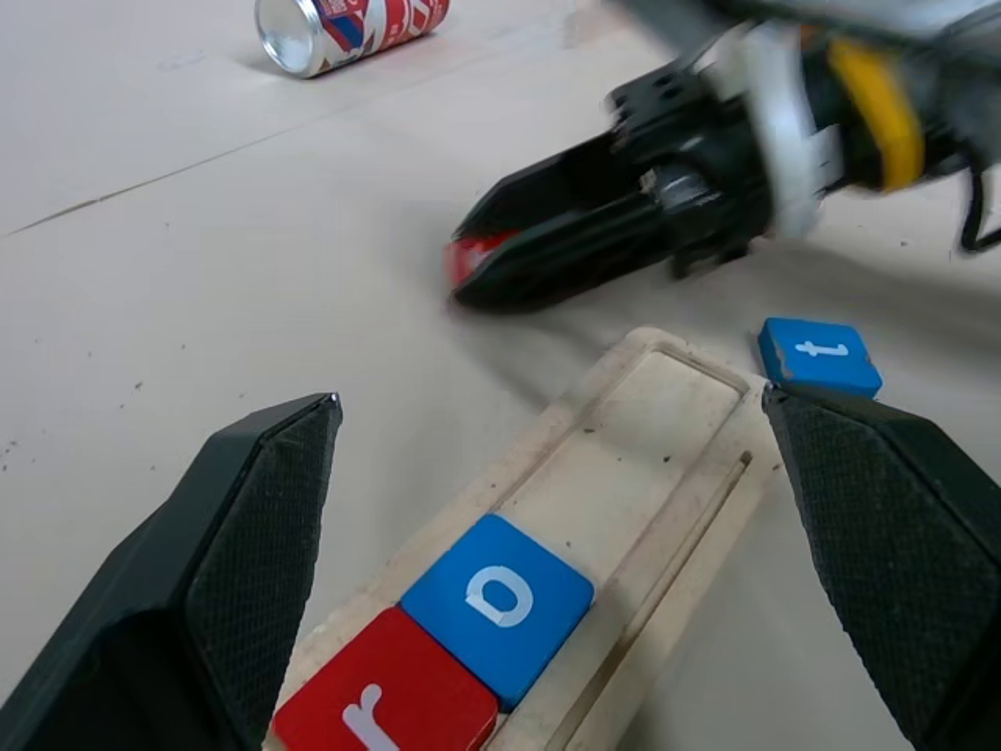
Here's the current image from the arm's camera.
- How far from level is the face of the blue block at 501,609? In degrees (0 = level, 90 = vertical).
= 1°
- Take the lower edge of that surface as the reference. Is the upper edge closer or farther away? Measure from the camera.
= farther away
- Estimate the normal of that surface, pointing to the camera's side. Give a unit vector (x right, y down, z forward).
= (0.04, -0.73, -0.68)
